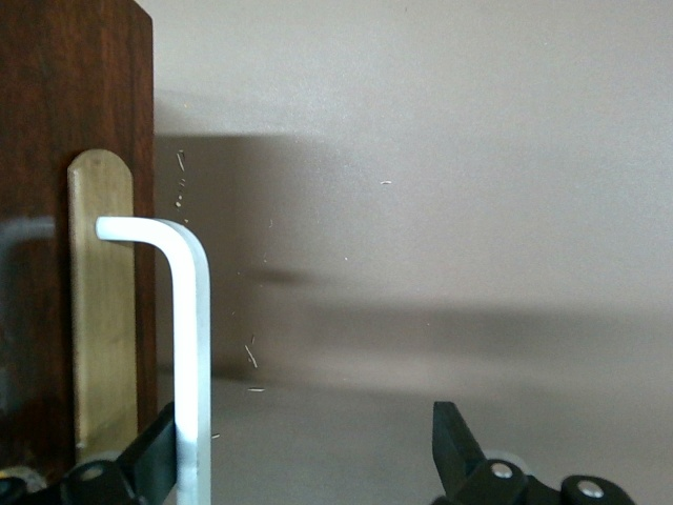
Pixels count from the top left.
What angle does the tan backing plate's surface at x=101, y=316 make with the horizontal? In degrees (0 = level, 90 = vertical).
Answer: 77°
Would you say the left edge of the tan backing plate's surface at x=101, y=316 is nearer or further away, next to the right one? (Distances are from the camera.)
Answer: nearer
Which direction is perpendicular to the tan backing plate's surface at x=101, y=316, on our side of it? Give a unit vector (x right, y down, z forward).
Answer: (0.94, 0.00, -0.33)
